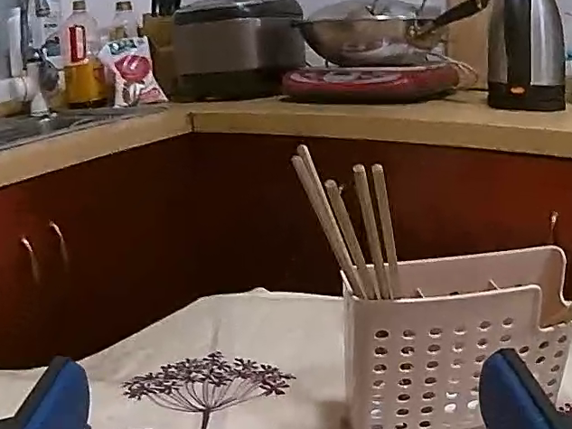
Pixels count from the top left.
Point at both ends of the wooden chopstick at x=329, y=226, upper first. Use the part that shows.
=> x=296, y=154 and x=361, y=299
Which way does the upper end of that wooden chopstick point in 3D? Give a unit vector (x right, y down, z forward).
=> x=-0.40, y=-0.83, z=-0.38
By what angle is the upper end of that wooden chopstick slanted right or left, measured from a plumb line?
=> 21 deg left.
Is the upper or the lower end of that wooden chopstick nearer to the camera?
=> The upper end.
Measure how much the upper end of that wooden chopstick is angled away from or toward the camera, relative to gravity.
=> 8 deg toward the camera.
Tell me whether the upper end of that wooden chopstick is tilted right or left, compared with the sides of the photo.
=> Left.
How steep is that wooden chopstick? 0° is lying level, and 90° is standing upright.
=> 68 deg.
